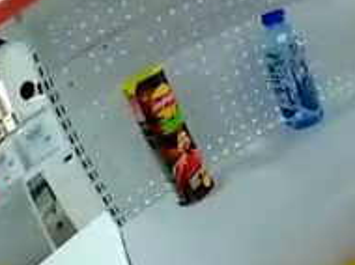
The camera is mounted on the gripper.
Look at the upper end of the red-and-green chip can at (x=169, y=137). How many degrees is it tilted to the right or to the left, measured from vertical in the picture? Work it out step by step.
Ends: upper (x=141, y=73); lower (x=202, y=199)
Result: 26° left
